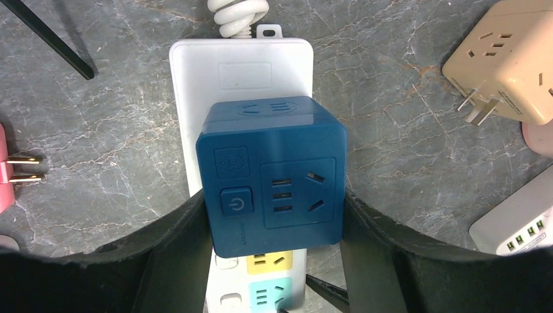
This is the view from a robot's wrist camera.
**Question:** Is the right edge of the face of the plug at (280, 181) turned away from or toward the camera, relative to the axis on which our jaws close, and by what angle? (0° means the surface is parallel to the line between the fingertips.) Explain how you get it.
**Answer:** Normal (right, down, forward): x=0.12, y=0.37, z=-0.92
Line between the fingertips: x=1.00, y=-0.01, z=-0.01
Result: away from the camera by 7°

